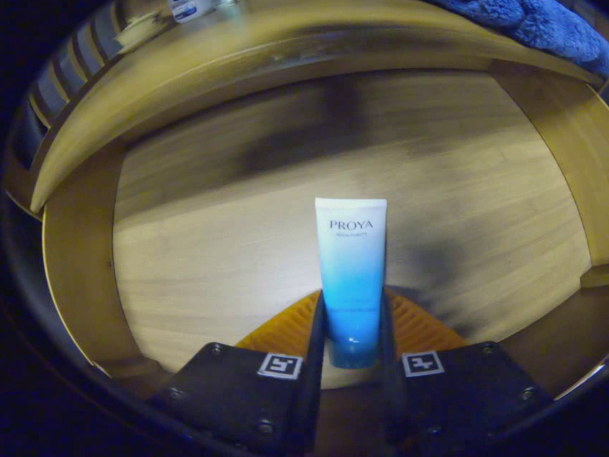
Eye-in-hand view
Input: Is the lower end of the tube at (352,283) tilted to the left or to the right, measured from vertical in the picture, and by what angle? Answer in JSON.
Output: {"direction": "none", "degrees": 0}
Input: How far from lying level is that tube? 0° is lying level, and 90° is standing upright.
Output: 17 degrees.
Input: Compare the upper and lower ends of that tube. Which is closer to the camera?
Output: Upper.
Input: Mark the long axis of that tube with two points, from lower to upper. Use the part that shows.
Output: (353,368) and (352,198)
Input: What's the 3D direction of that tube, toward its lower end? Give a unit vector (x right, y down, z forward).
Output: [0.01, 1.00, 0.09]
